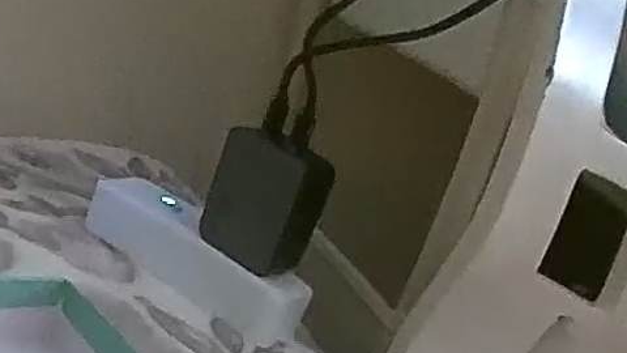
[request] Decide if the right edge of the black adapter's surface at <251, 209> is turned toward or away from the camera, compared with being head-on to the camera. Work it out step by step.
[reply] Normal (right, down, forward): x=-0.34, y=0.05, z=-0.94
Result: toward
